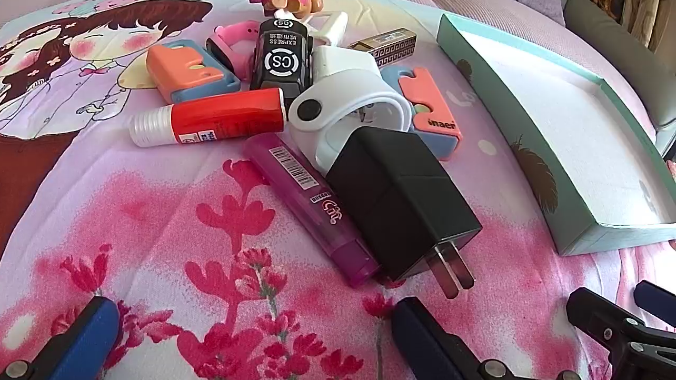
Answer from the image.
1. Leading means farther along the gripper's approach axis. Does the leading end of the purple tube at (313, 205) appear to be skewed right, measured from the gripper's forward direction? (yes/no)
no
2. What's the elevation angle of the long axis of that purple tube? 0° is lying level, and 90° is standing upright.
2°
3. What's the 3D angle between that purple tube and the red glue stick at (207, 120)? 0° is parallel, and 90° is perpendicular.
66°
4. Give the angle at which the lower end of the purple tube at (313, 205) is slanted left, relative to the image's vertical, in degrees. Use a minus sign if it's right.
-37
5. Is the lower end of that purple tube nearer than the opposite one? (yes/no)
yes
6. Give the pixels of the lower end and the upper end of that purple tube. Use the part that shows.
(368, 279) and (256, 133)
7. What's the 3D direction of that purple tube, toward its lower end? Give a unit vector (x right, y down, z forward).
(0.59, 0.70, -0.40)
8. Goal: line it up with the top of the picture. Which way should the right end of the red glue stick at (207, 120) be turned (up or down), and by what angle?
turn it down by 10°
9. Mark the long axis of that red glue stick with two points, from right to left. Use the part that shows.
(285, 108) and (129, 135)
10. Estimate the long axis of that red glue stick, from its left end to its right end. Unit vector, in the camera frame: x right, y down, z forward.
(0.97, -0.13, 0.21)
